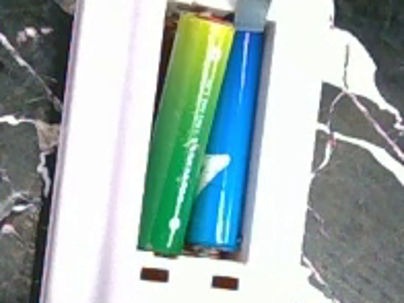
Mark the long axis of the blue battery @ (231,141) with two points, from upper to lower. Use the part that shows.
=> (249,30) and (213,249)
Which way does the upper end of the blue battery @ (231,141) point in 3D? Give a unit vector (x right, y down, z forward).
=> [0.16, -0.98, 0.10]
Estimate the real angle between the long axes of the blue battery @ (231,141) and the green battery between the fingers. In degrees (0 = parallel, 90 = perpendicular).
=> 5 degrees
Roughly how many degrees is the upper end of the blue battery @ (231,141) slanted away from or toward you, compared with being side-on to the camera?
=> away from me by 7 degrees
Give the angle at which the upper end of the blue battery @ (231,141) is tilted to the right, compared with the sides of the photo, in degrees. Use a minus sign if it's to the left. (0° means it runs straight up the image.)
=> 9
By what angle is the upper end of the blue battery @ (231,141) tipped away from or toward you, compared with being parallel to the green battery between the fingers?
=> away from me by 4 degrees
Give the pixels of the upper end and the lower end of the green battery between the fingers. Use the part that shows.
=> (207,16) and (157,253)
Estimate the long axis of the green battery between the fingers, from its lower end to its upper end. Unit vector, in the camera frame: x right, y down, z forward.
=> [0.21, -0.98, 0.03]
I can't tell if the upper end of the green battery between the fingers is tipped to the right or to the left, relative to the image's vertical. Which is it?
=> to the right
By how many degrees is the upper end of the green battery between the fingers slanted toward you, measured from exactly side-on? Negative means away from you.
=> -3
